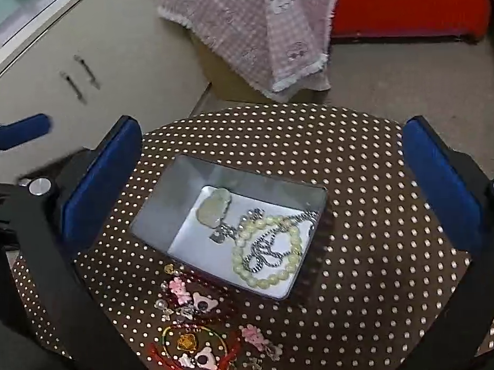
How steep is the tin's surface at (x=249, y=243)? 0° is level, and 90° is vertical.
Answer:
2°
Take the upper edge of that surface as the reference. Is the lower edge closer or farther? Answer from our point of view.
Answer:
Closer
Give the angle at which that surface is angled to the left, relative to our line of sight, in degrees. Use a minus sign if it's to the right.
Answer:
18
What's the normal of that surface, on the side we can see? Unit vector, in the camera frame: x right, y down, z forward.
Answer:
[-0.30, -0.44, -0.85]
